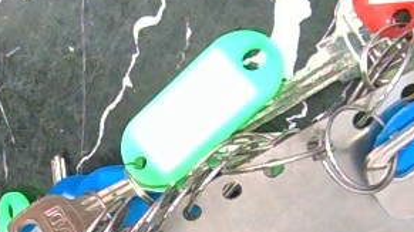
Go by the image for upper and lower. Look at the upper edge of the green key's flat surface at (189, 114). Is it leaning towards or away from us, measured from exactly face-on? Away
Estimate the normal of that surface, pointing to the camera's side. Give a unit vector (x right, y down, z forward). [-0.19, -0.16, -0.97]
